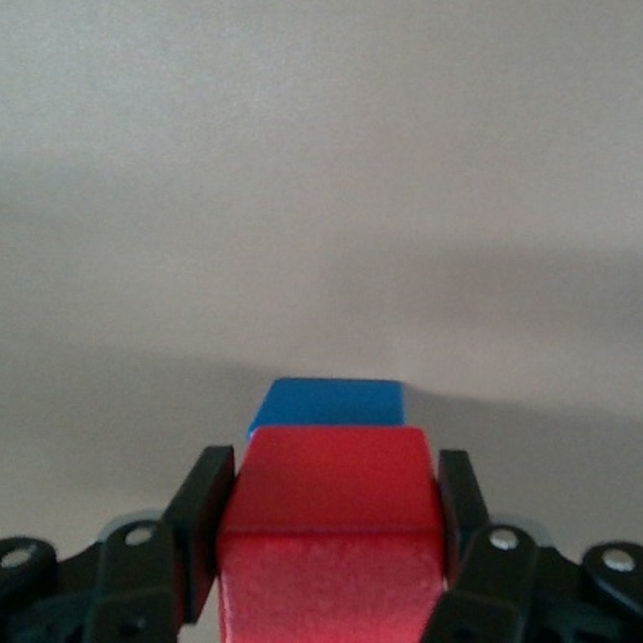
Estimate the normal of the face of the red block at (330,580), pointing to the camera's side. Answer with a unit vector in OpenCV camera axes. [-0.03, 0.19, -0.98]
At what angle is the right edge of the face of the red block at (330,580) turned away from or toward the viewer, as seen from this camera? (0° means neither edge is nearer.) 1 degree toward.
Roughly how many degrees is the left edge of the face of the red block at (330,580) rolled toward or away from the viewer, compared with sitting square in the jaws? 3 degrees toward.
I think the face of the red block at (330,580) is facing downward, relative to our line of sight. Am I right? Yes.
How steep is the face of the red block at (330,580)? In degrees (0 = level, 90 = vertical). 6 degrees.
